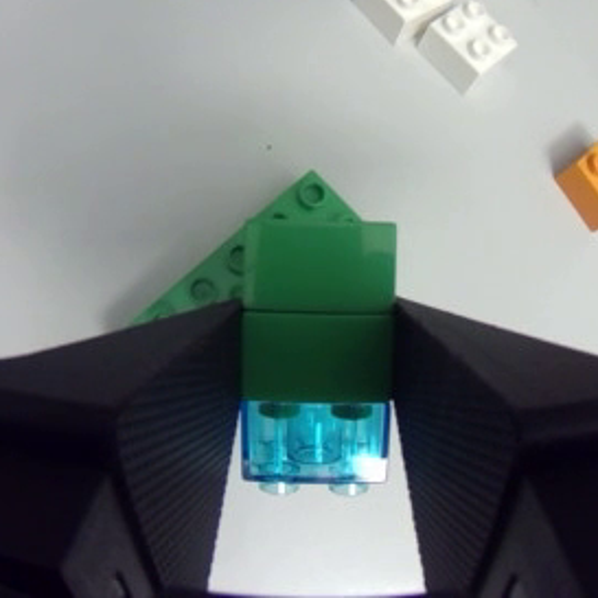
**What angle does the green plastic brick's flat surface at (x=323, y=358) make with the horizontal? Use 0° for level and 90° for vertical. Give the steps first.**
Normal (right, down, forward): x=-0.03, y=0.04, z=-1.00
Up: x=0.11, y=-0.13, z=-0.98
Result: 13°

